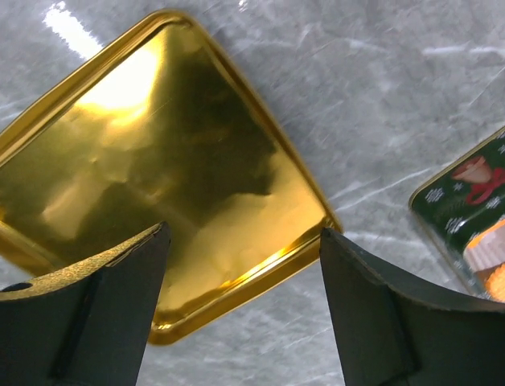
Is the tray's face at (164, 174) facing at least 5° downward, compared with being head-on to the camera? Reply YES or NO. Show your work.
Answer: Normal (right, down, forward): (0.12, 0.50, -0.86)
Result: YES
